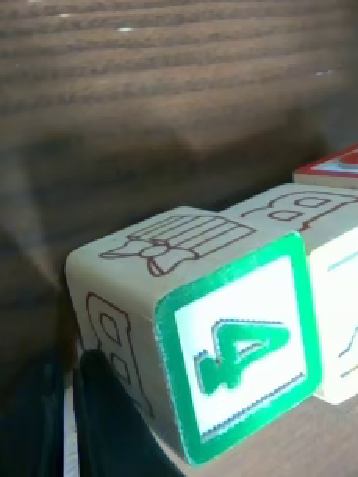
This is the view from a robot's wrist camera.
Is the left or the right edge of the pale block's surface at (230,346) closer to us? the left edge
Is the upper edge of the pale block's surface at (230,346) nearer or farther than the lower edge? nearer
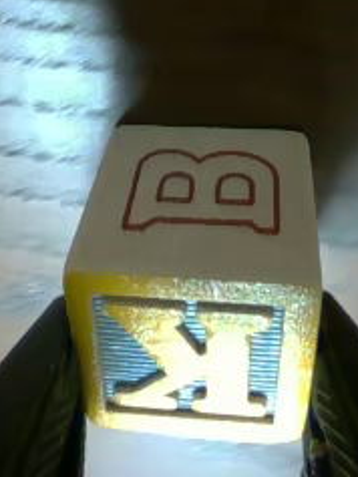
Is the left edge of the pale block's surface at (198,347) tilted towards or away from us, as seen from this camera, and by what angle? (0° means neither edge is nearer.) away from us by 5°
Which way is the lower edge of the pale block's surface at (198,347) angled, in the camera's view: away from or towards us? away from us
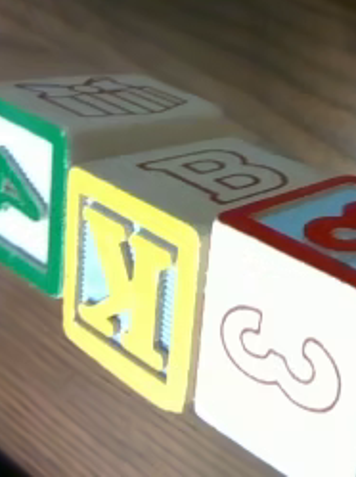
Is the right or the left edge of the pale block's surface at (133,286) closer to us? the right edge
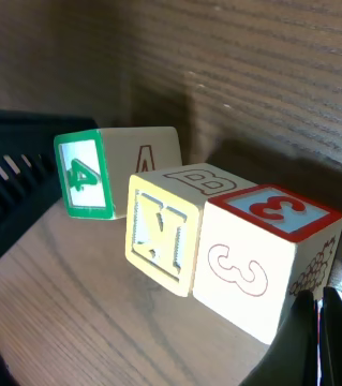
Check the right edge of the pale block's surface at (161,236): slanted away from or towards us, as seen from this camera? towards us
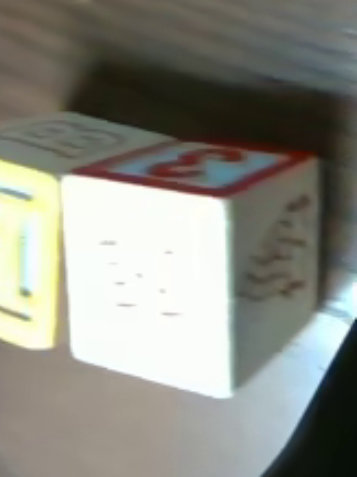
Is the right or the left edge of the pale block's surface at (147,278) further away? the left edge
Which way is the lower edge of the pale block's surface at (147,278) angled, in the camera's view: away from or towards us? away from us
